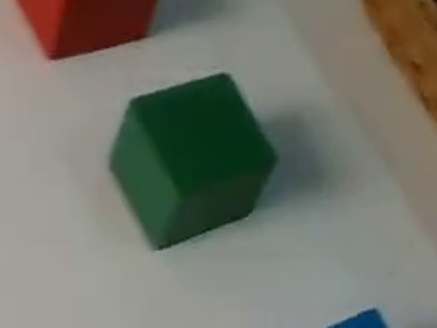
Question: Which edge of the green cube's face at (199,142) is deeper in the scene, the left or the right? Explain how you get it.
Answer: Normal (right, down, forward): [0.23, -0.56, -0.79]
Result: The right edge.

